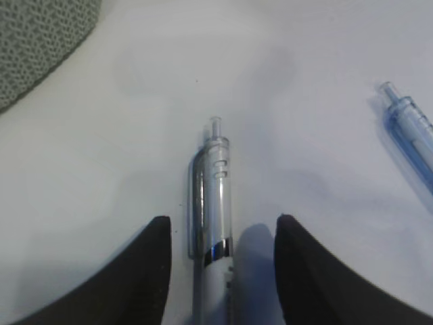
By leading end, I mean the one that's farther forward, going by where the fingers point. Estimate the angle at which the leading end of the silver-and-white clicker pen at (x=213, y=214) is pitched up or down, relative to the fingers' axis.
40 degrees up
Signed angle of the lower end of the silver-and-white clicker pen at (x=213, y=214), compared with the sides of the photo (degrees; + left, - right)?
-2
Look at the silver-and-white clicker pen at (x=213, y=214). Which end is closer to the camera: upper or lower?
Lower
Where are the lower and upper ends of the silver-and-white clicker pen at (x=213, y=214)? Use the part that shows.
(x=216, y=324) and (x=209, y=117)
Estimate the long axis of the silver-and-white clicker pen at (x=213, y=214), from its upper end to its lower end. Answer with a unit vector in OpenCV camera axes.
(0.04, 0.89, -0.45)
